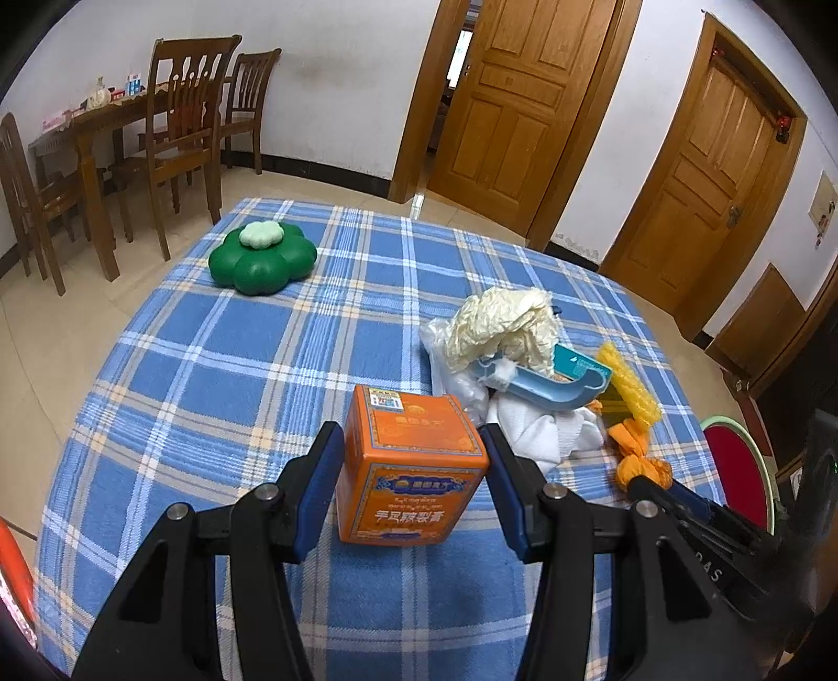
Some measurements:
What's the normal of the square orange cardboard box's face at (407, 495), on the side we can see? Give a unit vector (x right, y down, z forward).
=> (0.16, 0.36, -0.92)
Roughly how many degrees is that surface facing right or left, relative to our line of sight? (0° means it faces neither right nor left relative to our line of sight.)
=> Right by 11 deg.
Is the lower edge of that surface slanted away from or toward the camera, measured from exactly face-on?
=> Away.
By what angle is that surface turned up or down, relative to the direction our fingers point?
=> Down by 7 deg.
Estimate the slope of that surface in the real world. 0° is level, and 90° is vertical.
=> 65 deg.
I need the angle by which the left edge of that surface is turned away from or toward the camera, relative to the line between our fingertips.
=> Toward by 8 deg.
